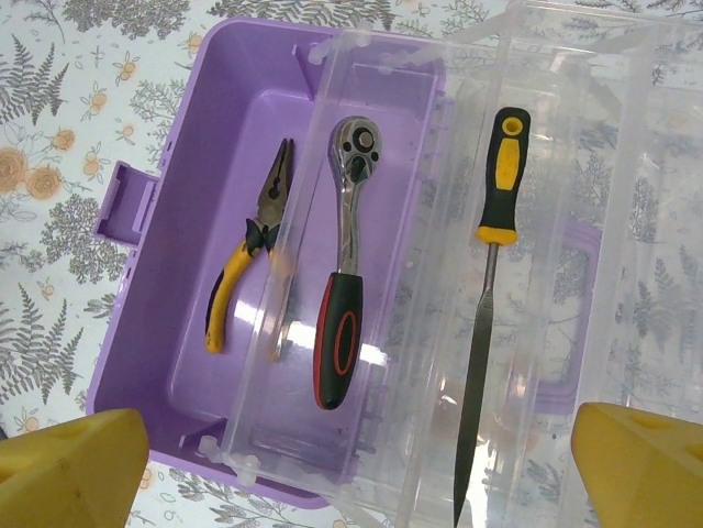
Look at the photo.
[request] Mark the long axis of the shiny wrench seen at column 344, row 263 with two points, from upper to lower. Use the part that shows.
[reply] column 356, row 116 and column 333, row 410
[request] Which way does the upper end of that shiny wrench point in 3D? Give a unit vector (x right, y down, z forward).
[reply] (0.07, -0.98, 0.20)
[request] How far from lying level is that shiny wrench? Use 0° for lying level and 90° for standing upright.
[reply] 2 degrees
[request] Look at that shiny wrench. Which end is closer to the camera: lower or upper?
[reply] Lower
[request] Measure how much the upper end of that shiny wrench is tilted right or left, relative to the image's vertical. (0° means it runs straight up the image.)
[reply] Right by 4 degrees
